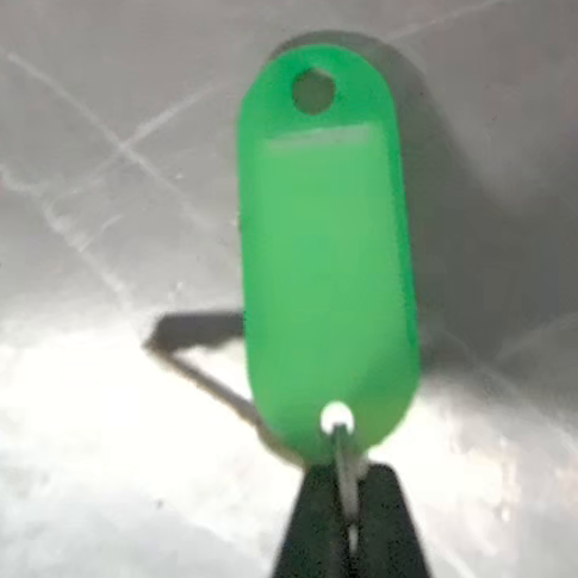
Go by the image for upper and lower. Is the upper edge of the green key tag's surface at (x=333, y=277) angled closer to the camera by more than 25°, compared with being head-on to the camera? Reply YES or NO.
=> NO
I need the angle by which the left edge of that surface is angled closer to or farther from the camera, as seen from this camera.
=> farther from the camera by 1°
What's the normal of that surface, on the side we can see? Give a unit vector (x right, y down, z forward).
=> x=-0.07, y=0.29, z=-0.96
